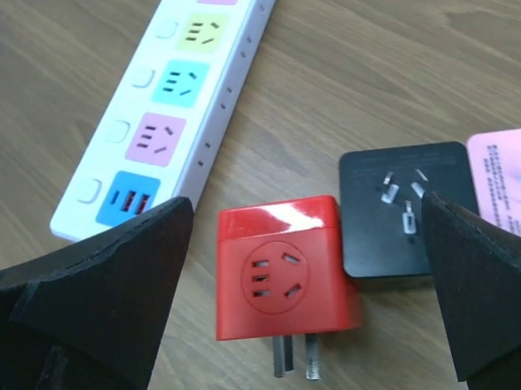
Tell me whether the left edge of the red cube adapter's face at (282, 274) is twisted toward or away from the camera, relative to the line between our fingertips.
away
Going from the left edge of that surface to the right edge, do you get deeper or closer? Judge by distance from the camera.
closer
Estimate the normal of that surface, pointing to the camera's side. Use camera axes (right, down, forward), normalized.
[-0.35, -0.28, -0.89]
